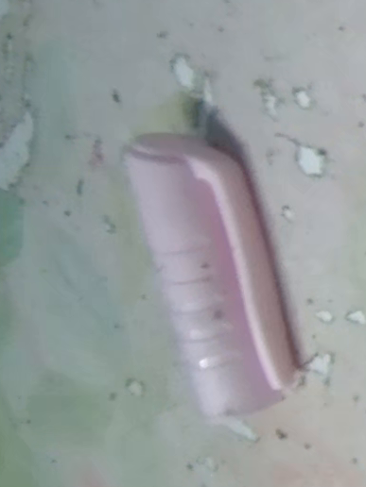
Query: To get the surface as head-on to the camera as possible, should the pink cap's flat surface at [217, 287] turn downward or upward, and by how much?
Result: turn it 20° up
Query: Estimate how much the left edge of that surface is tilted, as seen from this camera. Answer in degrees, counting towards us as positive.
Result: -7
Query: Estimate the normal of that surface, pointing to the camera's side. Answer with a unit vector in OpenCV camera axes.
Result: x=-0.15, y=0.29, z=-0.95
